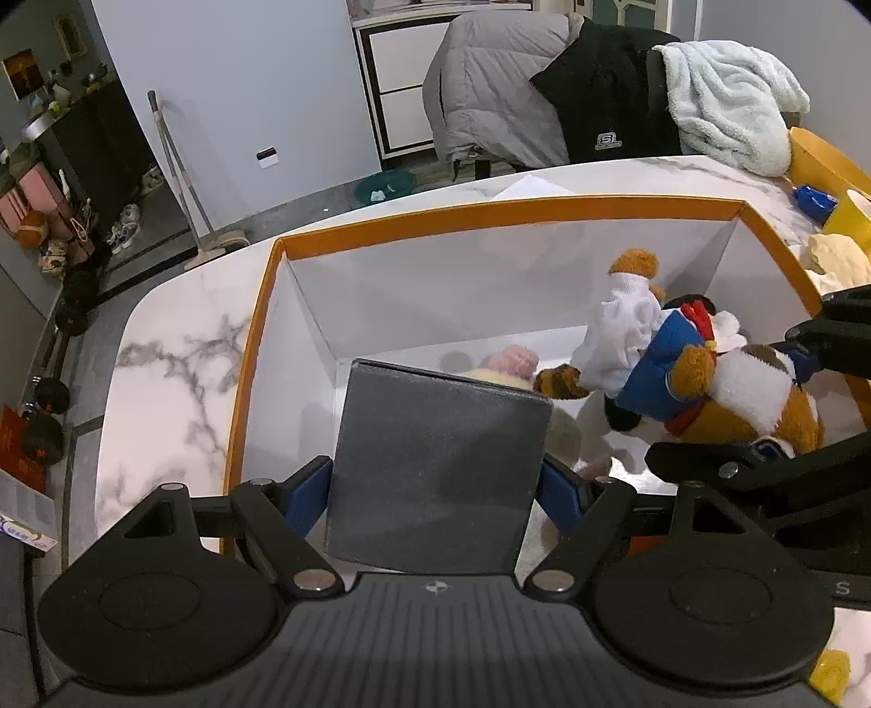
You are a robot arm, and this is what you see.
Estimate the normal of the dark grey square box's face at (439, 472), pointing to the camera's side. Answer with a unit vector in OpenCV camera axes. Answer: (-0.01, -0.18, -0.98)
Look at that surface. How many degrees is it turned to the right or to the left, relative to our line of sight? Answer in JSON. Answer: {"direction": "none", "degrees": 0}
